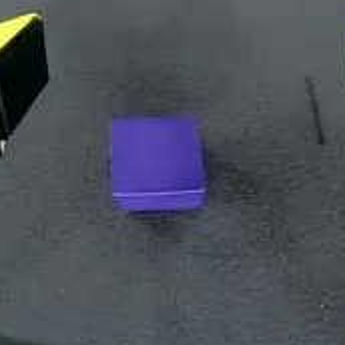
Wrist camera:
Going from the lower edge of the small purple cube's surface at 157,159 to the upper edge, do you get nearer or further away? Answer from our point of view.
further away

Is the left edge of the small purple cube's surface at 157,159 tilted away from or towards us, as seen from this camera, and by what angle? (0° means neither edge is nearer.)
away from us by 2°

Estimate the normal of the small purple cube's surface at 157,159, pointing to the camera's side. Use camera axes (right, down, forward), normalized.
x=0.00, y=-0.26, z=-0.96

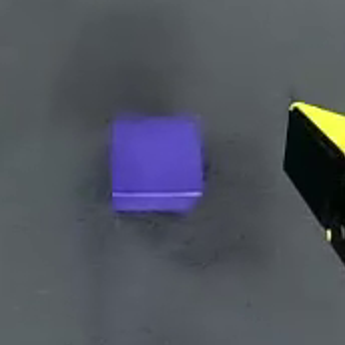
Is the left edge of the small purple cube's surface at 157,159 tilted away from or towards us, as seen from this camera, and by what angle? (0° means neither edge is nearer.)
towards us by 8°

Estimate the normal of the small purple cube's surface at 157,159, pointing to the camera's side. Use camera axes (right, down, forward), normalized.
x=0.16, y=-0.25, z=-0.95

